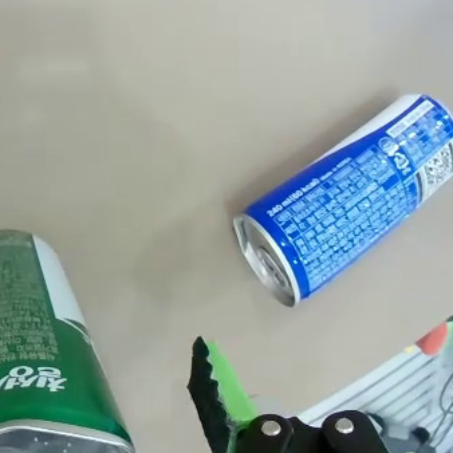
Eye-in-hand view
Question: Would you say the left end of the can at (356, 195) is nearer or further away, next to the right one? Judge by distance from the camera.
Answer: Nearer

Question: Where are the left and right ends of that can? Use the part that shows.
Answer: (258, 277) and (445, 108)

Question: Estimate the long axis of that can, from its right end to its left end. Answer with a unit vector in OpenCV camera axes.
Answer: (-0.78, 0.57, -0.24)

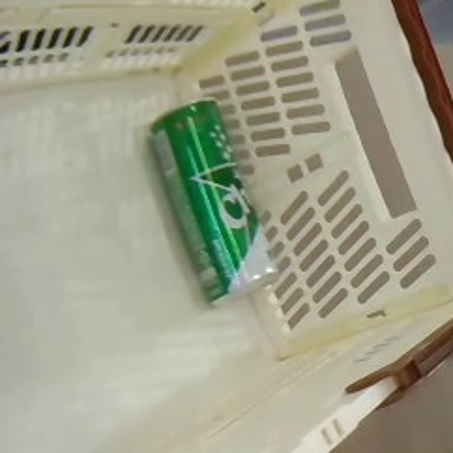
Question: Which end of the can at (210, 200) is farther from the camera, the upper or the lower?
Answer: The upper end

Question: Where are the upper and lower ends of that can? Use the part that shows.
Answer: (180, 107) and (245, 292)

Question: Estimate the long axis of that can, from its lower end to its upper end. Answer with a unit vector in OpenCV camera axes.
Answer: (-0.37, -0.92, 0.12)

